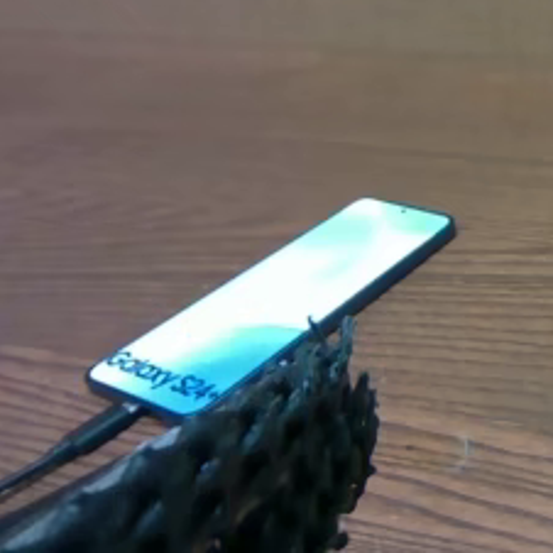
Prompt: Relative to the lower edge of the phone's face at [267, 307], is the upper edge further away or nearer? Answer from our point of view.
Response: further away

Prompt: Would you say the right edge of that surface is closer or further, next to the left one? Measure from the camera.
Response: closer

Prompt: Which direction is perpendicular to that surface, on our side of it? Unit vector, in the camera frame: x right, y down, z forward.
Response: [-0.30, -0.81, -0.50]

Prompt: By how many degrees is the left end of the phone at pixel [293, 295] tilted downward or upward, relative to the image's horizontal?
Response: downward by 33°

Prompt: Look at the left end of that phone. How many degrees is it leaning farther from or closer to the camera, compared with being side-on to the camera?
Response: closer to the camera by 23°

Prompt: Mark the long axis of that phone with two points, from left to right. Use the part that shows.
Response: [109, 413] and [439, 201]

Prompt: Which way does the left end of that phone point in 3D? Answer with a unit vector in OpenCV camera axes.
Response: [-0.77, 0.52, -0.37]

